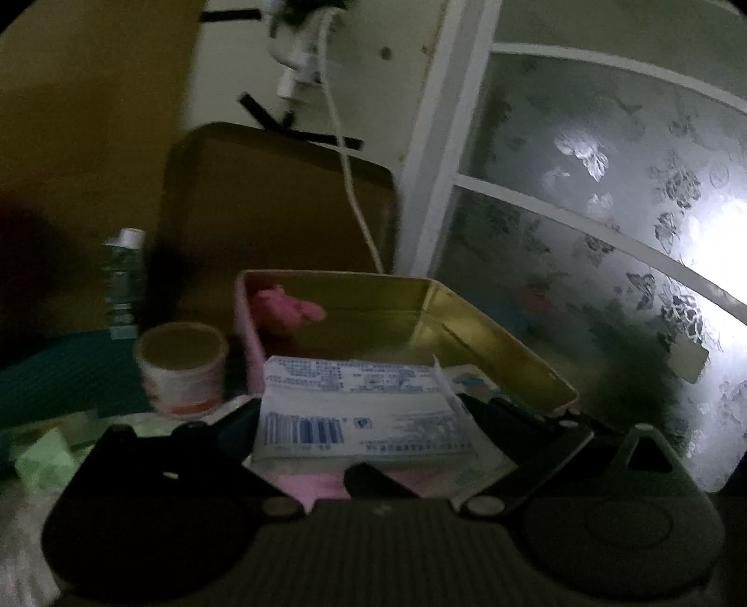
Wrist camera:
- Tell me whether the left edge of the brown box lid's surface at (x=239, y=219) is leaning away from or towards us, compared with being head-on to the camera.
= towards
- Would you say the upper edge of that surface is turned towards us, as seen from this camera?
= yep
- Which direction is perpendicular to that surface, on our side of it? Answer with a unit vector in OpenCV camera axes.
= x=0.51, y=0.37, z=-0.78
